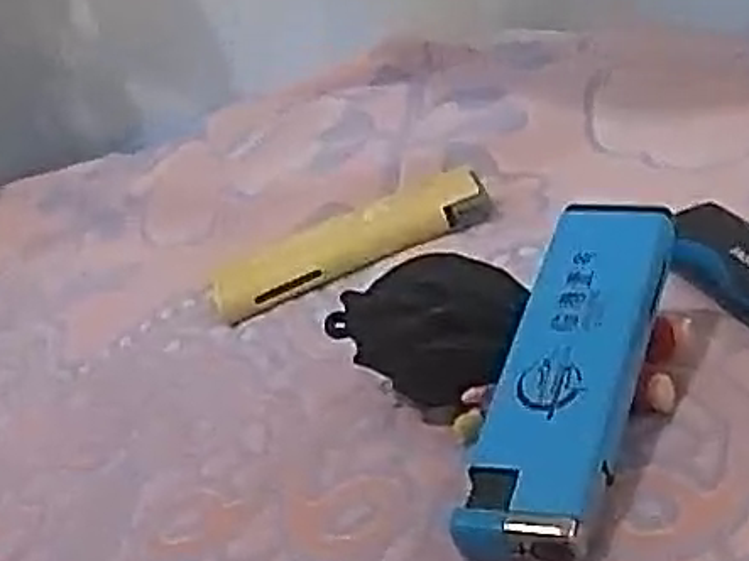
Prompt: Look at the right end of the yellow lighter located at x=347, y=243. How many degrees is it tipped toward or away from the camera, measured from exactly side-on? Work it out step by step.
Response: Ends: right x=483, y=188; left x=213, y=305
Axis, left to right (right, down, forward): [0.92, -0.39, 0.01]
Result: 0 degrees

